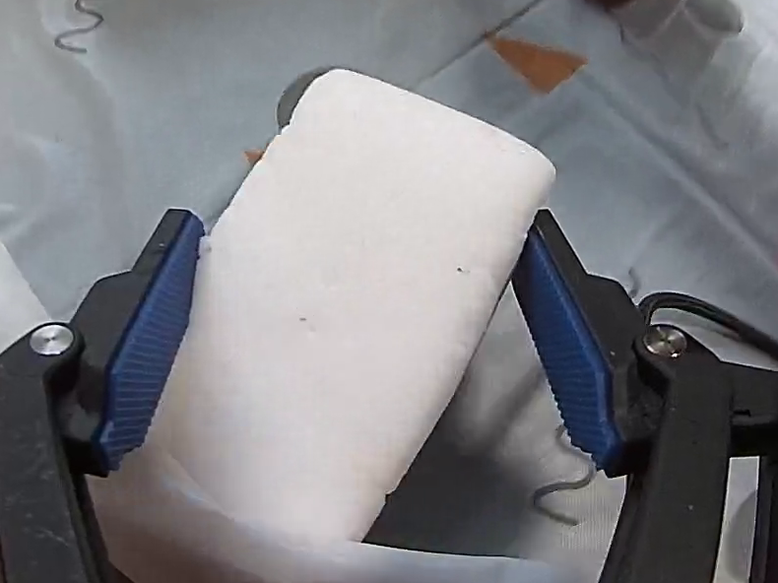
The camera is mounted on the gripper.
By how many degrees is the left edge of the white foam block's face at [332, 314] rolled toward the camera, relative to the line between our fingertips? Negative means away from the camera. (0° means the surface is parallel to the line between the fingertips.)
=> -1
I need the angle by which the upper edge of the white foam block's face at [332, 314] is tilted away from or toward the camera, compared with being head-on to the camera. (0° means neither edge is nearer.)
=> 16° away
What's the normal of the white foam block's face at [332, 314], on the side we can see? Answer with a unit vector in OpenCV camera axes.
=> (0.05, -0.32, -0.95)
